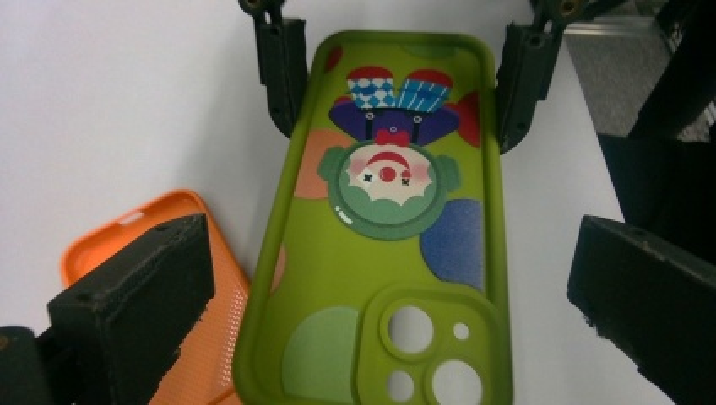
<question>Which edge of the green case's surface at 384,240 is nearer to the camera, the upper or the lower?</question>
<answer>Lower</answer>
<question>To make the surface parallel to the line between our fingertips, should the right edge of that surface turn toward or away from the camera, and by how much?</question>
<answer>Turn it 4° away from the camera</answer>
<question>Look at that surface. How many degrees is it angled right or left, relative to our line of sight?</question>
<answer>0°</answer>
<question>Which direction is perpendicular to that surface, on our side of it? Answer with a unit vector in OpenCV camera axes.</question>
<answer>(-0.06, -0.46, -0.88)</answer>
